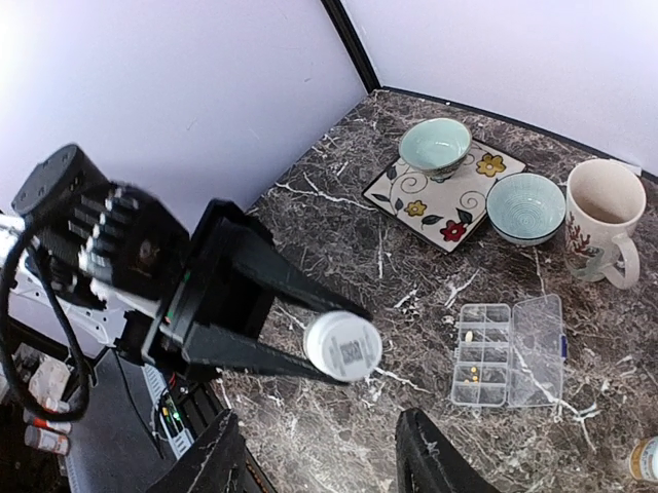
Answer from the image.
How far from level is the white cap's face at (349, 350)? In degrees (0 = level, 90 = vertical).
44 deg
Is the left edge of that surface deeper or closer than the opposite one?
closer
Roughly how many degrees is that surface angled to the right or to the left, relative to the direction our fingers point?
to the right by 10 deg
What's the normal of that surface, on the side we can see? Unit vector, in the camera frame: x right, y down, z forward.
[0.17, -0.14, -0.97]
